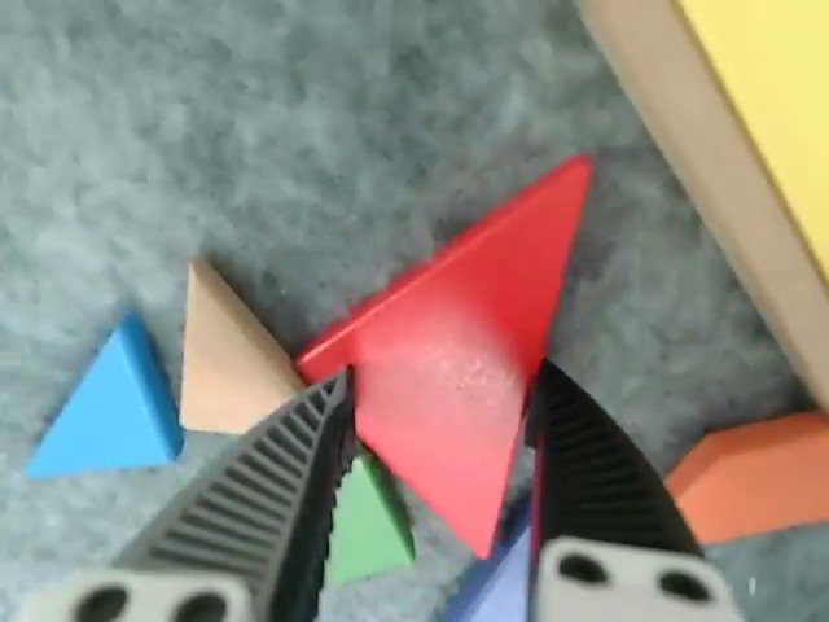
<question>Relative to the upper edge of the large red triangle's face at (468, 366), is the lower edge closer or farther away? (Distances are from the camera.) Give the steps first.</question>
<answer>Normal (right, down, forward): x=-0.02, y=0.48, z=-0.88
Result: Farther away.</answer>
